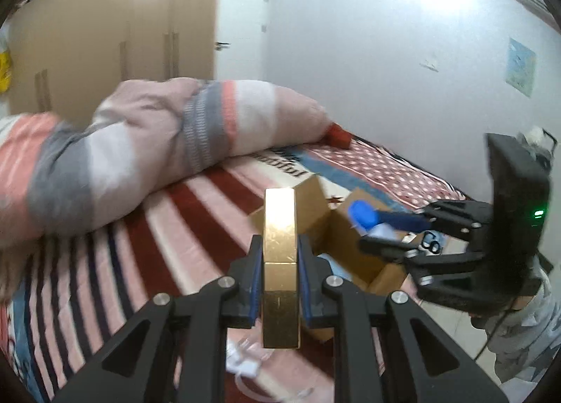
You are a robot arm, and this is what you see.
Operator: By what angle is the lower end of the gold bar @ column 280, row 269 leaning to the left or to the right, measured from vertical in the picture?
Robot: Right by 1°
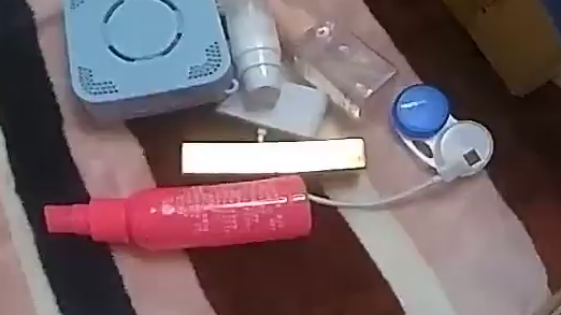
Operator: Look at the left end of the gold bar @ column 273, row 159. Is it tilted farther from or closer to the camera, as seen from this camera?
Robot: Closer
